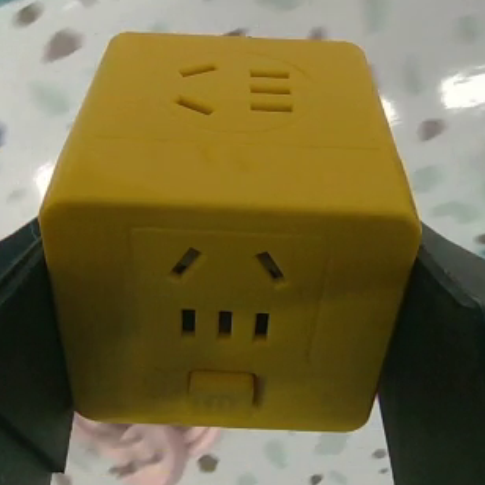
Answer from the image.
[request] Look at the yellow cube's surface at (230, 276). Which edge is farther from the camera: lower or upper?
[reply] the lower edge
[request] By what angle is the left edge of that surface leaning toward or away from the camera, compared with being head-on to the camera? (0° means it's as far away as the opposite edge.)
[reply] 3 deg away from the camera
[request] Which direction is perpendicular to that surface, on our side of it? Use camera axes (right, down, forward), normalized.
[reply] (-0.02, 0.65, -0.76)
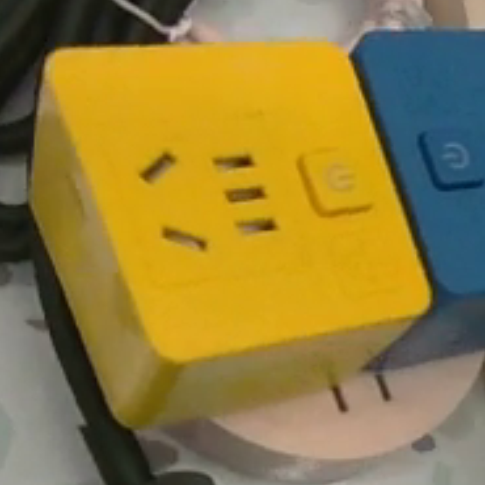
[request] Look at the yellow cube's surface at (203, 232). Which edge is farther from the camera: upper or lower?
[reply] the upper edge
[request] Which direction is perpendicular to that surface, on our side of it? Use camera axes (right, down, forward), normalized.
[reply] (0.20, -0.35, -0.91)
